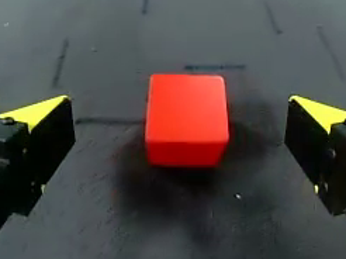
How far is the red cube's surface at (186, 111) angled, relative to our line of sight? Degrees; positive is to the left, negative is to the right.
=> -4
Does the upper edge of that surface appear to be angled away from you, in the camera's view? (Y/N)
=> Y
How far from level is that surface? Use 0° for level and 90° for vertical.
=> 1°
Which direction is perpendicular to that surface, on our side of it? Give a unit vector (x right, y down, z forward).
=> [0.02, -0.42, -0.91]
